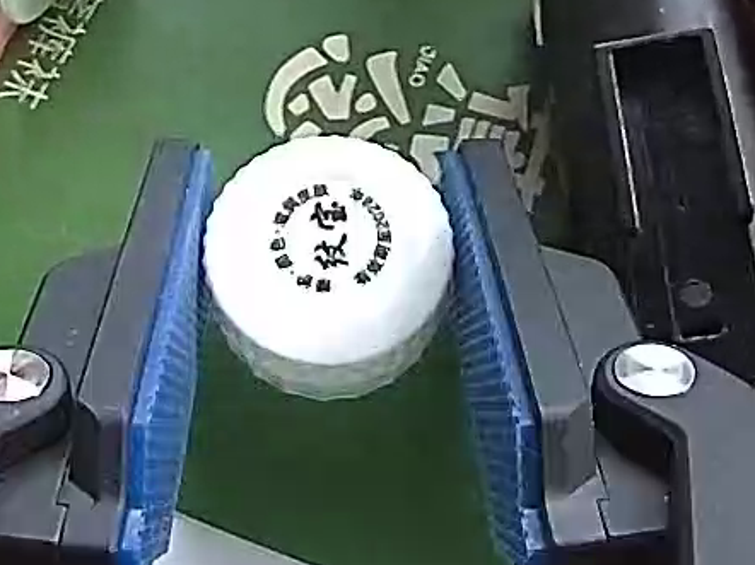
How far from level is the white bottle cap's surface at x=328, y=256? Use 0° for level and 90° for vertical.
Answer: 4 degrees
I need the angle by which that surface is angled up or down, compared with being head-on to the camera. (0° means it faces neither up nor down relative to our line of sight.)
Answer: up by 20 degrees
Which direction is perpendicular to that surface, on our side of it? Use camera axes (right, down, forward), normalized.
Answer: x=0.03, y=-0.32, z=-0.95
